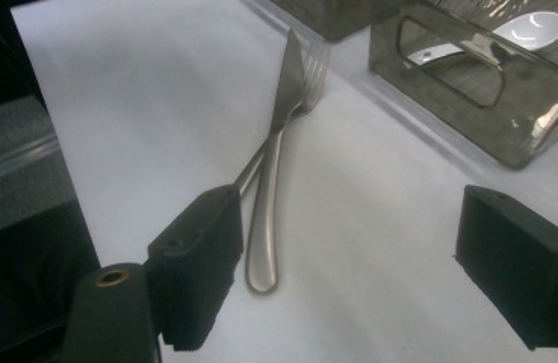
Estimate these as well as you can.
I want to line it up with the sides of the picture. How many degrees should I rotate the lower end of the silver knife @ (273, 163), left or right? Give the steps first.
Ends: lower (249, 291); upper (297, 32)
Result: Turn it 10° right

